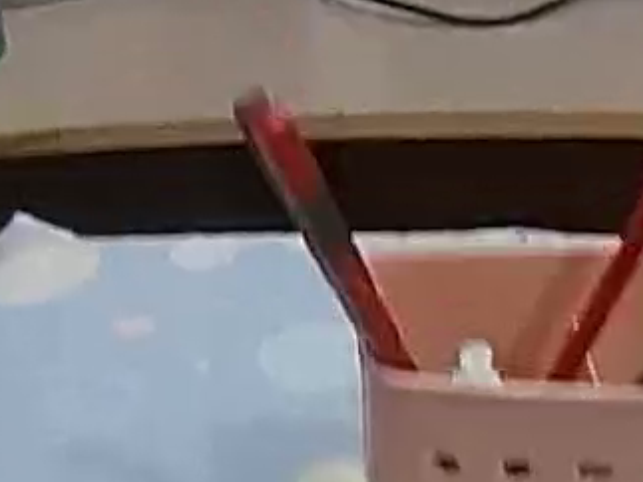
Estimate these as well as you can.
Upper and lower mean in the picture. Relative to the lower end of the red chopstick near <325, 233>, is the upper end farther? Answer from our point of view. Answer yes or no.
No.
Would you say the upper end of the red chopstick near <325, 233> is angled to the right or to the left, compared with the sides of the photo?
Left.
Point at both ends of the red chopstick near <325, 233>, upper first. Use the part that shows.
<250, 91> and <403, 374>
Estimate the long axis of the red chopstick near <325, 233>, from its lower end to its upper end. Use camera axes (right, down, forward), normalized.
[-0.35, -0.63, -0.69]
